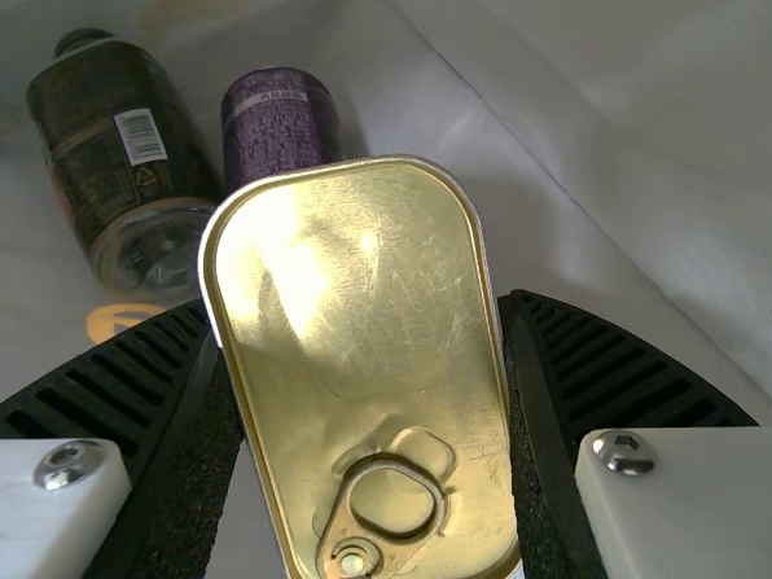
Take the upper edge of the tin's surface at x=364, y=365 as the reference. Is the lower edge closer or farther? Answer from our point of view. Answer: farther
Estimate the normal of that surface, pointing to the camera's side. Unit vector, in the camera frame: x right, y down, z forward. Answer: (0.03, 0.12, -0.99)
